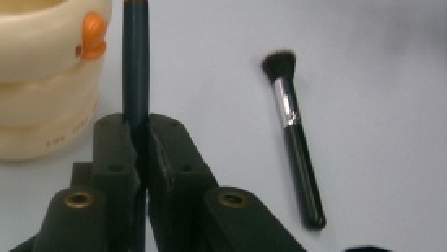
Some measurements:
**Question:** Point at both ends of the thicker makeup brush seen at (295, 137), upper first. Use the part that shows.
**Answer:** (275, 52) and (316, 228)

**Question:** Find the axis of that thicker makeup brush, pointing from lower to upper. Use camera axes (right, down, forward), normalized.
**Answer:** (-0.06, -0.78, 0.62)

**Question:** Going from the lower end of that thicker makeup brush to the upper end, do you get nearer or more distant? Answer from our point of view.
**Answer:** more distant

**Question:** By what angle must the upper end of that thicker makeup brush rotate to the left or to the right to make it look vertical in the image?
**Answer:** turn it 13° right

